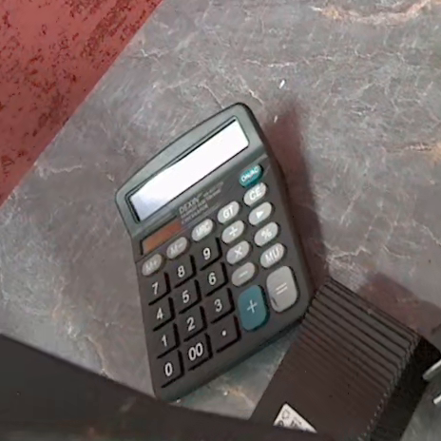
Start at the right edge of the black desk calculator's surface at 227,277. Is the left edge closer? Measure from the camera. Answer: no
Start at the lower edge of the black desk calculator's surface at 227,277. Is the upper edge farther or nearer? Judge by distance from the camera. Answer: farther
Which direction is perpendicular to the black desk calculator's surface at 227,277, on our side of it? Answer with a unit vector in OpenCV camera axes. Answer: x=-0.62, y=-0.29, z=-0.73
